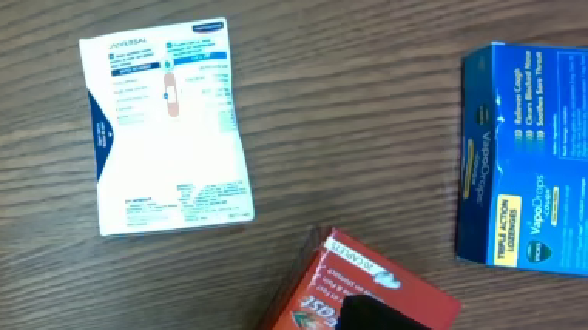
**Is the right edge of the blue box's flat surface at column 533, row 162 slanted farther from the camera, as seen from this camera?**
Yes

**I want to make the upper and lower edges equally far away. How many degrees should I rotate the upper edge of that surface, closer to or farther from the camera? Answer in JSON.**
{"turn": "closer", "degrees": 5}

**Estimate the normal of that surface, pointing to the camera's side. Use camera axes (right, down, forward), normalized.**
x=0.23, y=-0.07, z=-0.97

